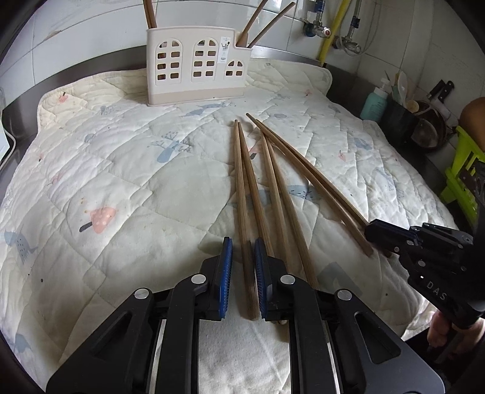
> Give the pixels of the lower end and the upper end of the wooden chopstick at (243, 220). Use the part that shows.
(252, 319) and (234, 120)
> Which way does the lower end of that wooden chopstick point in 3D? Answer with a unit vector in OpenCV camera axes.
x=0.07, y=0.77, z=-0.64
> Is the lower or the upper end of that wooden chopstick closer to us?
lower
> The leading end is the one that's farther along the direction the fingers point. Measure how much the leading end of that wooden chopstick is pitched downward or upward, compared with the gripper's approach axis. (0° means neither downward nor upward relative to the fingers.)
35 deg up
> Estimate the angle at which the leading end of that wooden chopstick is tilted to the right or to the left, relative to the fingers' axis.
5 deg left
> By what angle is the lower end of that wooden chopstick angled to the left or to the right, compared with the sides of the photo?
5 deg right
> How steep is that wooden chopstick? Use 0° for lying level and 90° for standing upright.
1 deg
